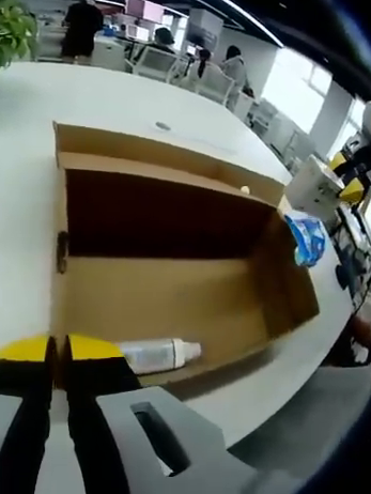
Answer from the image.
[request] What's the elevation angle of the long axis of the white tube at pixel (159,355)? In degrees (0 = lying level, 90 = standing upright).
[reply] 3 degrees
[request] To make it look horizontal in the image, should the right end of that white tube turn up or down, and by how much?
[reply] Turn it 4 degrees down
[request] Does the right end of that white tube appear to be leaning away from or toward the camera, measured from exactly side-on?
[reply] Away
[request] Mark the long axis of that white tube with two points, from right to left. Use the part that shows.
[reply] (201,351) and (117,357)
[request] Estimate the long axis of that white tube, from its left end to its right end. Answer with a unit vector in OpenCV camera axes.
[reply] [0.80, 0.14, 0.58]
